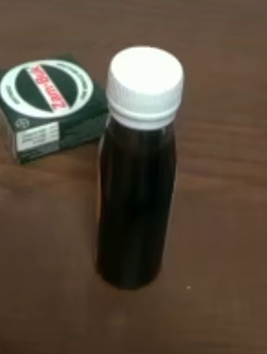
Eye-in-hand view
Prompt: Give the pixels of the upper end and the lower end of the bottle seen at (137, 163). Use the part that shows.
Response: (146, 47) and (128, 289)

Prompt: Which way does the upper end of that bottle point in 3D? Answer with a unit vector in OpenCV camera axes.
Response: [0.06, -0.78, -0.62]

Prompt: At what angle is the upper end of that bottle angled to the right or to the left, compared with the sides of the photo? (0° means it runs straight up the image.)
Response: to the right by 4°

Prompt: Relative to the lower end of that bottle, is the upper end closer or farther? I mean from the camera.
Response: closer

